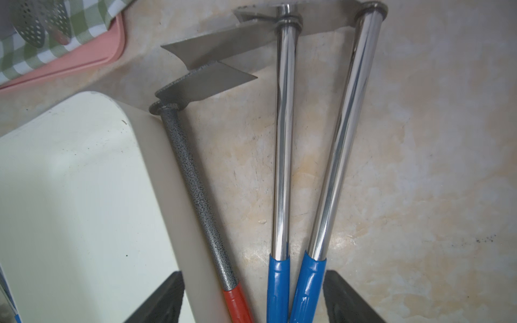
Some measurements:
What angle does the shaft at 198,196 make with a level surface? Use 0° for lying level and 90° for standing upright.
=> 3 deg
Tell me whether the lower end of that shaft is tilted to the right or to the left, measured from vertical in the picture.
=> to the right
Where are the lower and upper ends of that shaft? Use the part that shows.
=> 232,289 and 165,105
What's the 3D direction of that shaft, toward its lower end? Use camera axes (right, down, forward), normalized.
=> [0.33, 0.94, 0.06]
